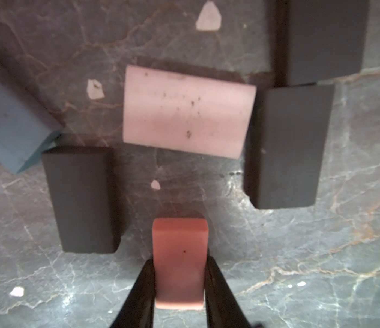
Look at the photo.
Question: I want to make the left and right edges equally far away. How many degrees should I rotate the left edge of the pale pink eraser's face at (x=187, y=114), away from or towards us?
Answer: turn it 2° away from us

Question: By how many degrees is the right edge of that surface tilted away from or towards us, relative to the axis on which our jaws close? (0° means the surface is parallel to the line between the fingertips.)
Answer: 1° towards

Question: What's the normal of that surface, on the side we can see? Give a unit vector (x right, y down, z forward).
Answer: (0.04, 0.33, -0.94)

